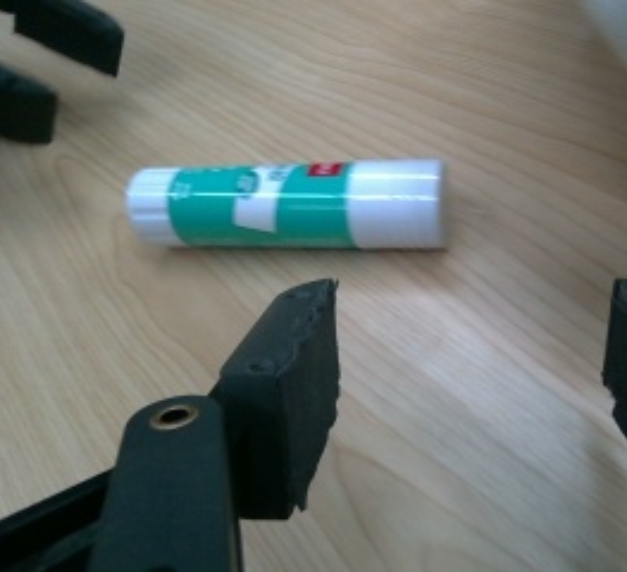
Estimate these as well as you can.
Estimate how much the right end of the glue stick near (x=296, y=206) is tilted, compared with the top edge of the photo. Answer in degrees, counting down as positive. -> 0
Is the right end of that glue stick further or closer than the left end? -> closer
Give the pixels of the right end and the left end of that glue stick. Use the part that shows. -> (x=444, y=205) and (x=127, y=207)
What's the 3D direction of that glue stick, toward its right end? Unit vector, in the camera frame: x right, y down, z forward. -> (0.93, 0.02, -0.38)
